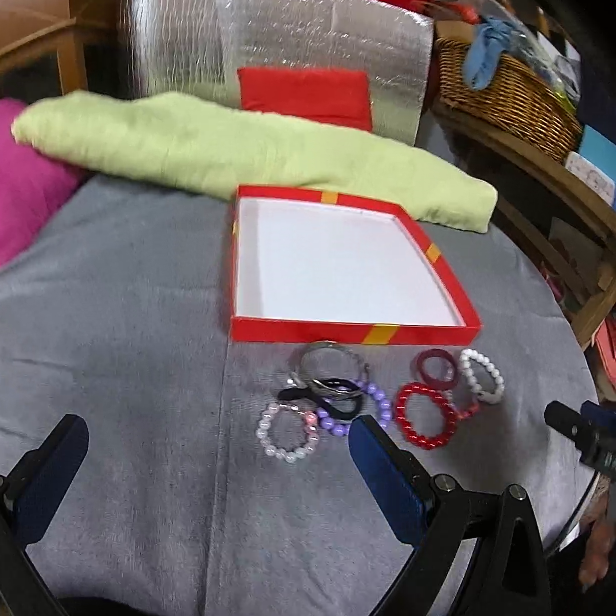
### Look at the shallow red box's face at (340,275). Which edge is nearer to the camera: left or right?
the left edge

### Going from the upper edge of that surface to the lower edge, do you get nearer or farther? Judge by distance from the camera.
nearer

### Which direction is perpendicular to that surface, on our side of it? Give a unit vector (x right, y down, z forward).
x=0.18, y=-0.70, z=-0.69

